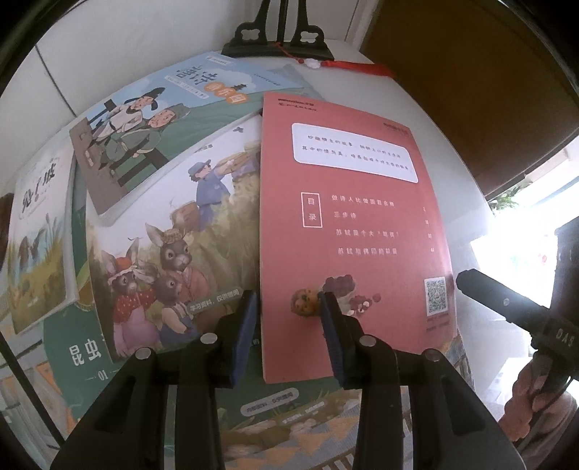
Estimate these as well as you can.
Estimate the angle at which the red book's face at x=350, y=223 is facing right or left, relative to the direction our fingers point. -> 11° right.
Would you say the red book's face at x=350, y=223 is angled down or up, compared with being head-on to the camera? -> Up.
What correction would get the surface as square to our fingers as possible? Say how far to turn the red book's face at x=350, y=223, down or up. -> Turn it 32° down.
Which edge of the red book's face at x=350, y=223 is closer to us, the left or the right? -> The left edge.
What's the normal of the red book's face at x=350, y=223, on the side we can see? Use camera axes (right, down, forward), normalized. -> x=0.19, y=-0.31, z=-0.93
